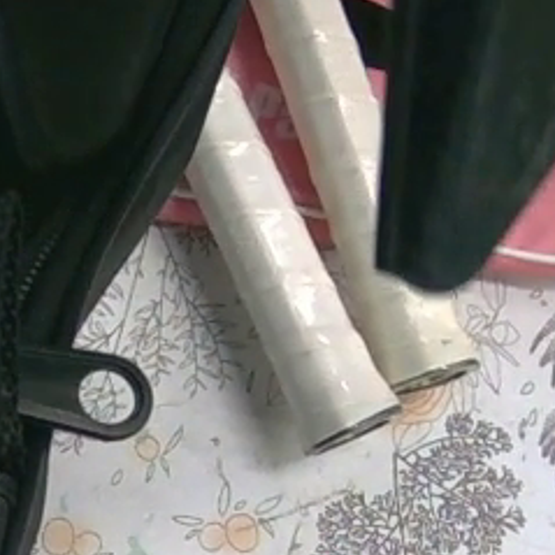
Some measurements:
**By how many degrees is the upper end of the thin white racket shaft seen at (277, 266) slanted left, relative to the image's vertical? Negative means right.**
24

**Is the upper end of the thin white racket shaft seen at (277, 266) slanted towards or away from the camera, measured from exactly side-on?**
Away.

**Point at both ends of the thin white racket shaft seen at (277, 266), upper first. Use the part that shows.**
(197, 90) and (352, 437)

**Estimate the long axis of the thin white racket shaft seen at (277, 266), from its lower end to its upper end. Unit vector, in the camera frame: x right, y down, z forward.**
[-0.40, -0.85, 0.34]

